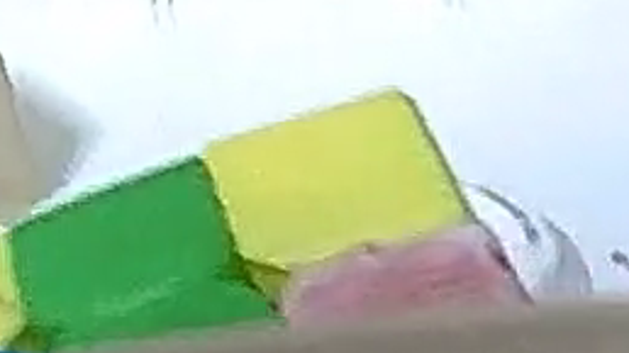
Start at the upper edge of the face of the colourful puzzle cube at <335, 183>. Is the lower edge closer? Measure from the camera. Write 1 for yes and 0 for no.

1

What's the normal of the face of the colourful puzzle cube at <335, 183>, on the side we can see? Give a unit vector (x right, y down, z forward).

(-0.24, -0.68, -0.69)

